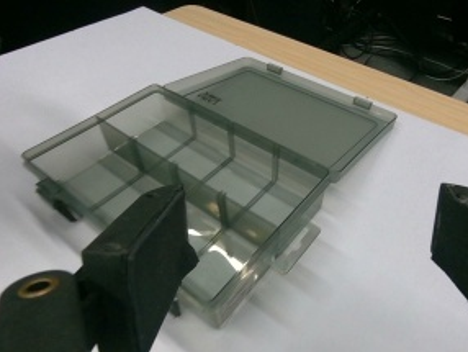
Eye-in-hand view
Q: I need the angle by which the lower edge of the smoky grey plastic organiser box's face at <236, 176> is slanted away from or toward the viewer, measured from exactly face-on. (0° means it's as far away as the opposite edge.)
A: 43 deg toward.
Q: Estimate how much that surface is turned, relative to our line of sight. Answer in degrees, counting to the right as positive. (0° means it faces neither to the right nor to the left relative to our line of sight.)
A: -6
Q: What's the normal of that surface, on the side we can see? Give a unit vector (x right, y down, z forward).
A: [-0.08, -0.68, -0.73]
